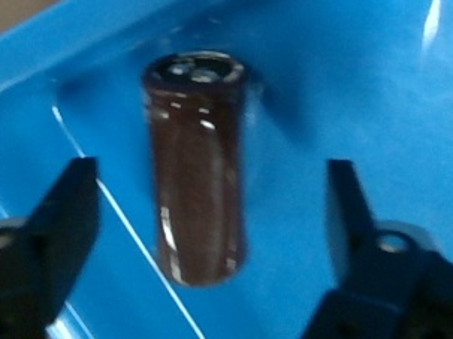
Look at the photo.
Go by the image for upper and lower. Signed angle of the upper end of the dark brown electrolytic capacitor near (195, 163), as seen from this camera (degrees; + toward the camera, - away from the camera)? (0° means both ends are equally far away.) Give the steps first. Ends: upper (187, 52); lower (204, 285)
Axis, lower to upper (right, down, forward): x=-0.06, y=-0.87, z=-0.49
Result: 29
